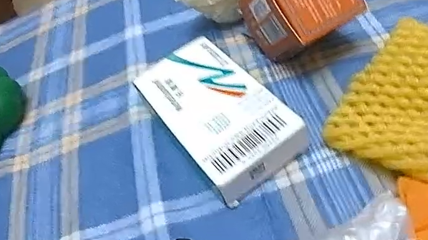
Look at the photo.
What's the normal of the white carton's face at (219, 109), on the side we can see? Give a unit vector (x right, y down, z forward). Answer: (-0.23, -0.61, -0.76)
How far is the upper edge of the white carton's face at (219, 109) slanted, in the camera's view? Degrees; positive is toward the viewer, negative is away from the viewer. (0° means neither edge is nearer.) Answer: -41
